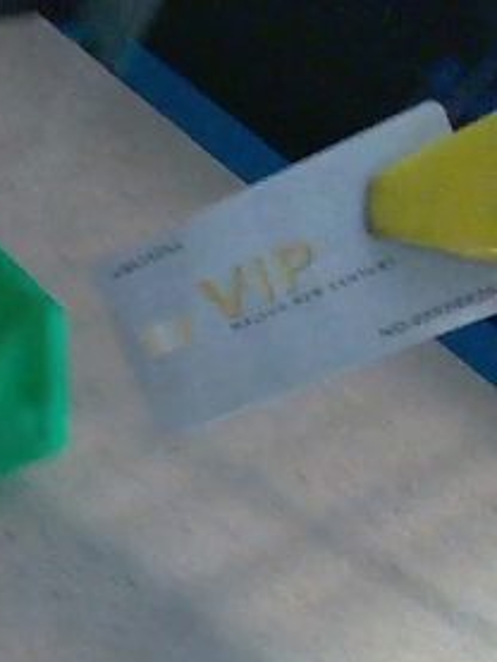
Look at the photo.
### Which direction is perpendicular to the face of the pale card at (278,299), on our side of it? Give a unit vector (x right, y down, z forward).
[0.08, -0.08, -0.99]

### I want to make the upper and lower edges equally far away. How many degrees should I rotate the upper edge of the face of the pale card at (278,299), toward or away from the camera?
turn it toward the camera by 6°

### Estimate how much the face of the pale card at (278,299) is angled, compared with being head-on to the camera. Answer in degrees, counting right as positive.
6

